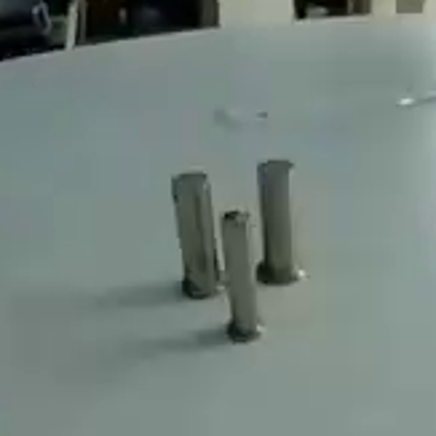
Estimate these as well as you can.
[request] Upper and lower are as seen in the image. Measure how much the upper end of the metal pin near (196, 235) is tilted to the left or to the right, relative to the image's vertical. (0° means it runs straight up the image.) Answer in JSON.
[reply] {"direction": "left", "degrees": 7}
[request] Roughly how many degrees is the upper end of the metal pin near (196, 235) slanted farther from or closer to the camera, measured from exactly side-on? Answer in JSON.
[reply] {"direction": "closer", "degrees": 28}
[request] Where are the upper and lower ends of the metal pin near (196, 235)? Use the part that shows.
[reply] (189, 173) and (204, 296)
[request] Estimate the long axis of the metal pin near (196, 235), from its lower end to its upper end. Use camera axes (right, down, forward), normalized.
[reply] [-0.09, -0.90, -0.44]
